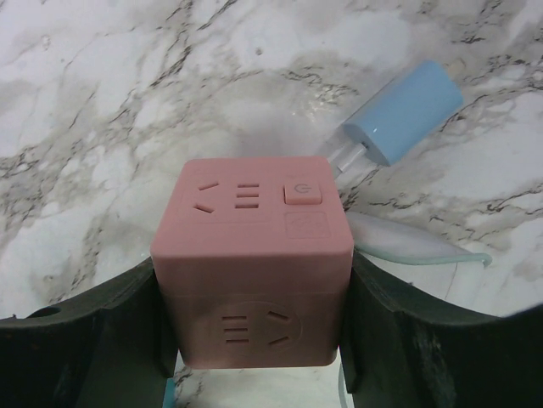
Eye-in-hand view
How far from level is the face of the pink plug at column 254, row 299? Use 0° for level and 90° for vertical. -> 22 degrees
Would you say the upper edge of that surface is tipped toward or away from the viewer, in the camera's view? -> toward
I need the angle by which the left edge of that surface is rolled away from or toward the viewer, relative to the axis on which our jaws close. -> 1 degree toward
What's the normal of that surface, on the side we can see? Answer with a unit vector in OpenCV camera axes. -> x=0.02, y=0.55, z=-0.84
